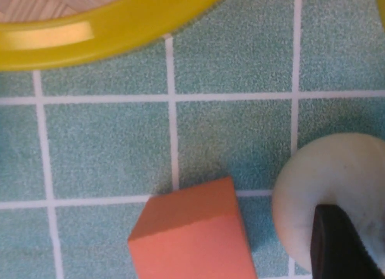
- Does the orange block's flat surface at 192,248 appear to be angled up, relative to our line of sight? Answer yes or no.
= no
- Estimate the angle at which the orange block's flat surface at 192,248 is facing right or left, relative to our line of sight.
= left by 3 degrees
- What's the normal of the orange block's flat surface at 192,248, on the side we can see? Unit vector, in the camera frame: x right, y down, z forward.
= (-0.05, 0.19, -0.98)
